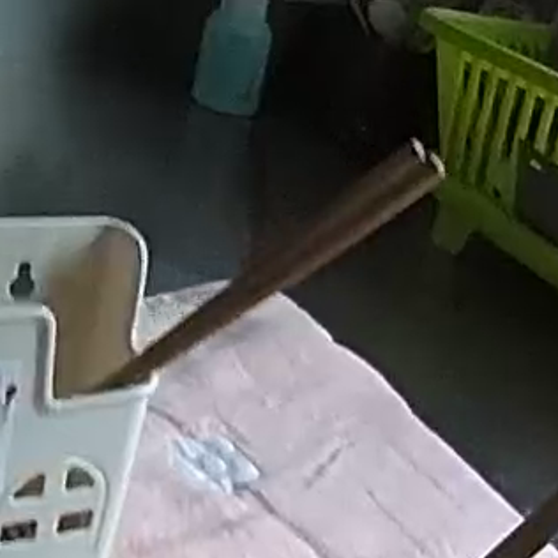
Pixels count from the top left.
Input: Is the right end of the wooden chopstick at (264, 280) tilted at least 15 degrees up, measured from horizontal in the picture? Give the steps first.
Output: Ends: right (435, 156); left (89, 401)
Result: yes
